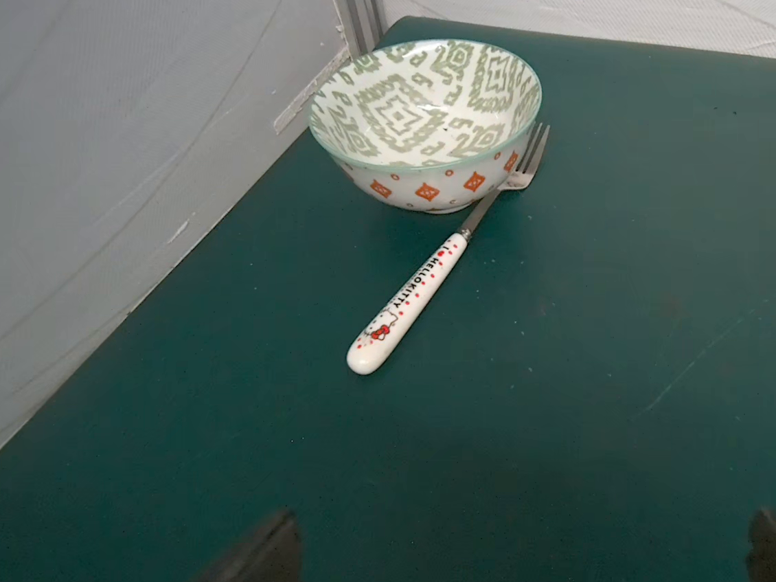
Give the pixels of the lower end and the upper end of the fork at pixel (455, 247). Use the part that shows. (350, 368) and (555, 131)
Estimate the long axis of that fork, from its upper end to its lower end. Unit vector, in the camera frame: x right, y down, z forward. [-0.61, 0.64, -0.47]
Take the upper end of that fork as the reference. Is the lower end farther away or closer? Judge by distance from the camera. closer
